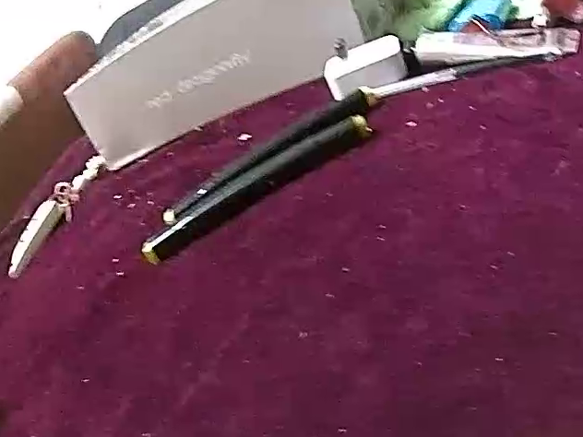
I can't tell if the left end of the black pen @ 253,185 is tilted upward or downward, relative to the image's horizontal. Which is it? Down.
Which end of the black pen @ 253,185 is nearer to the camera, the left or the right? Right.
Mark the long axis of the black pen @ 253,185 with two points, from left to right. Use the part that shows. 144,258 and 368,123
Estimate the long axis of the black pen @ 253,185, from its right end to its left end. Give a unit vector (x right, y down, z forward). (-0.87, 0.47, 0.13)
